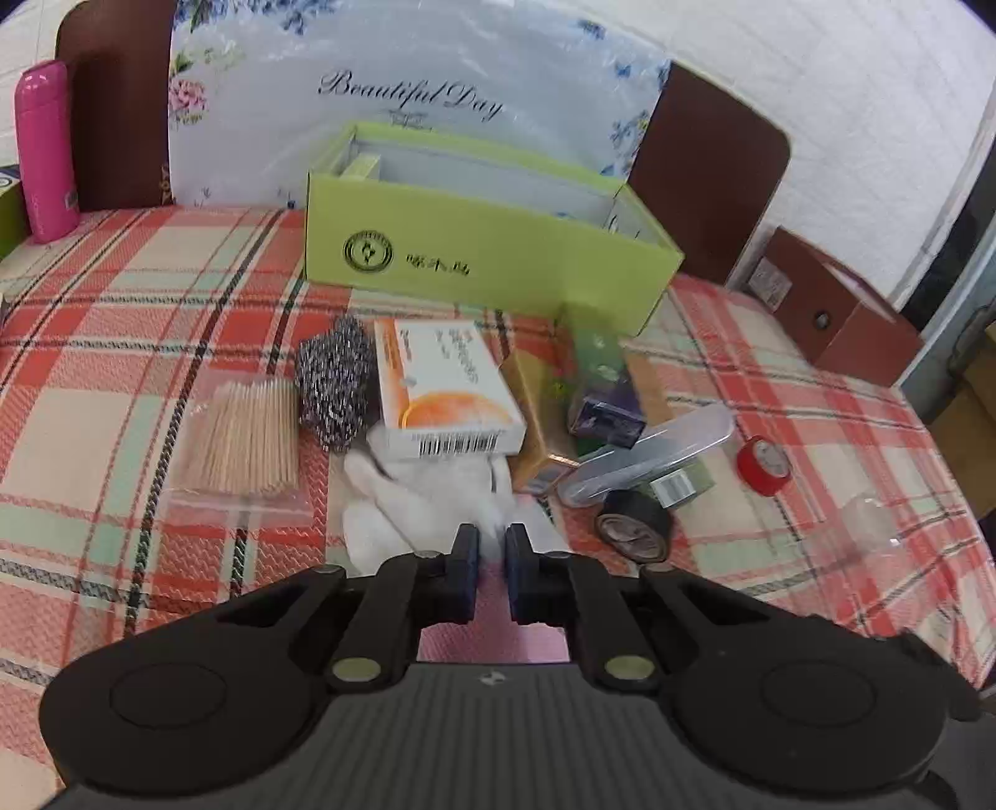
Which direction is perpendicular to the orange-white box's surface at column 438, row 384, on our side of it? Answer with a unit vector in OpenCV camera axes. (0.11, -0.77, -0.63)
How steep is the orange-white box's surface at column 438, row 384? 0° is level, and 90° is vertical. 12 degrees
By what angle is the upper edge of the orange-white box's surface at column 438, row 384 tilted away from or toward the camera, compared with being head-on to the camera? 53 degrees away from the camera
